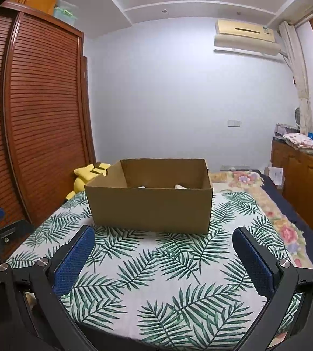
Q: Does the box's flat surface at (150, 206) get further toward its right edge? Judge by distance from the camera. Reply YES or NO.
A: NO
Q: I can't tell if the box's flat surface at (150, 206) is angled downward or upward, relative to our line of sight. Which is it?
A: down
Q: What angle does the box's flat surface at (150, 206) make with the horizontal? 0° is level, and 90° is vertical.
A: 88 degrees
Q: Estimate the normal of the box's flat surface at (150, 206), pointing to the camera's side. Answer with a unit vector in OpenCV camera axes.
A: (-0.19, 0.40, -0.90)
